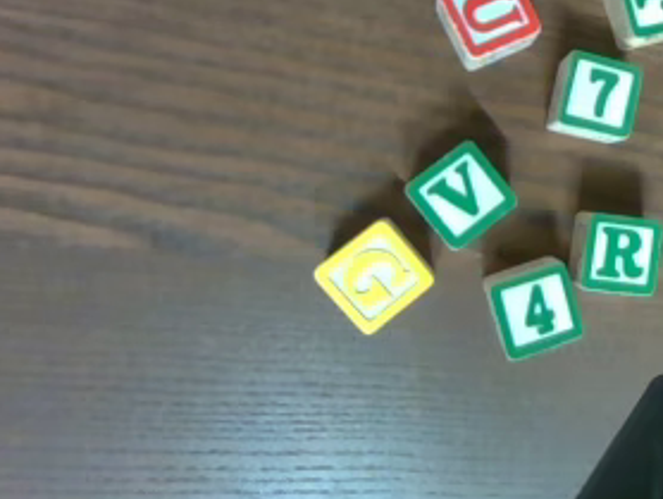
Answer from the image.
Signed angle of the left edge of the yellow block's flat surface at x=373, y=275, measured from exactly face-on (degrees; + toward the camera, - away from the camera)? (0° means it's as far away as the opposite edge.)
-4
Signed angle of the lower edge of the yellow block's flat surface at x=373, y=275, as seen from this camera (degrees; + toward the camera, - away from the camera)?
-5
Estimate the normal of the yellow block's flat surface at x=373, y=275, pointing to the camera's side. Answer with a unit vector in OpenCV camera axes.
[-0.11, 0.06, -0.99]
